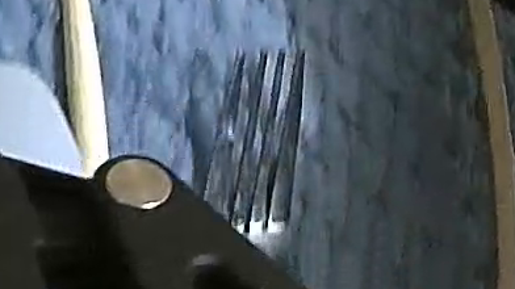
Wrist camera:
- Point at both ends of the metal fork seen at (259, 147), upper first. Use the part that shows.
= (266, 50) and (246, 243)
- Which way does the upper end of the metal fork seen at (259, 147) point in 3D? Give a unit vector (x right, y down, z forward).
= [0.03, -0.96, 0.29]
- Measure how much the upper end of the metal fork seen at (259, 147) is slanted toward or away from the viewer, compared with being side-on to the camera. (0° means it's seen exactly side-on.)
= 17 degrees away from the viewer
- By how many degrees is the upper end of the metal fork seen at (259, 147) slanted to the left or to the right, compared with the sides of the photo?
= 6 degrees to the right
